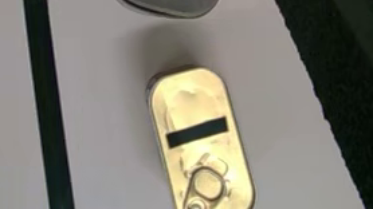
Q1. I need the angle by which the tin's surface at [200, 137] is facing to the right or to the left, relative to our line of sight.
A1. right by 10 degrees

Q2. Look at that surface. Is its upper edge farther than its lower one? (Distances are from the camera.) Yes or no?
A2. no

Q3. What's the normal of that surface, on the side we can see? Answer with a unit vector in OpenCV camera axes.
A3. x=0.15, y=0.16, z=-0.98

